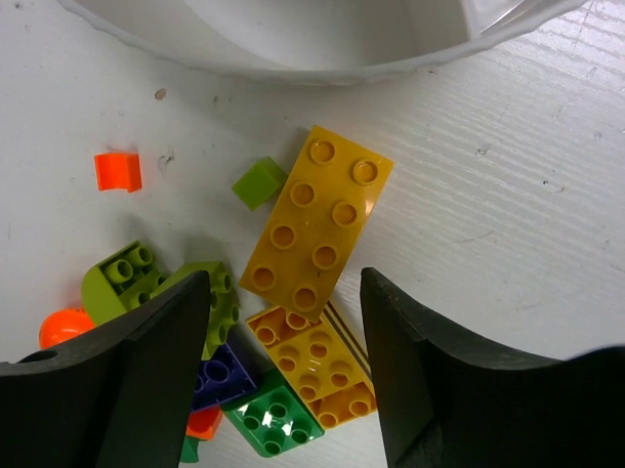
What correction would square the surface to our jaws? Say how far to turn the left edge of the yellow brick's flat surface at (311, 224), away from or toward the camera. turn it toward the camera by 3 degrees
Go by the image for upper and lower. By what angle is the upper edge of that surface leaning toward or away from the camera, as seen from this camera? toward the camera by 2 degrees
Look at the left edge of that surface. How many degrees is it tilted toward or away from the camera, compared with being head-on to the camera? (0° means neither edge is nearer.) away from the camera by 2 degrees
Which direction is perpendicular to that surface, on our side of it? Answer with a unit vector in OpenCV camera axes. (-0.03, 0.05, -1.00)
